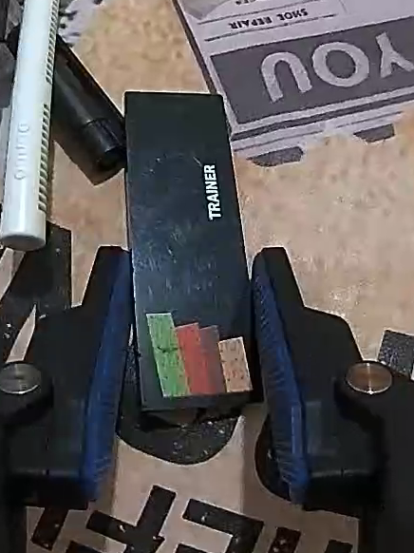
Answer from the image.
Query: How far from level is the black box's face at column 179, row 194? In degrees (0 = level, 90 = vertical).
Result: 11°.
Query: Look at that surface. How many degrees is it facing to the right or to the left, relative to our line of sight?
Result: To the right by 6°.
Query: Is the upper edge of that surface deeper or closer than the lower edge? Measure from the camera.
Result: Deeper.
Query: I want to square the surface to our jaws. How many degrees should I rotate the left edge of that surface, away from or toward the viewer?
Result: Turn it away from the viewer by 5°.
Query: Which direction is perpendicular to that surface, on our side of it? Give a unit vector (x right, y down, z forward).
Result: x=0.13, y=-0.38, z=-0.92
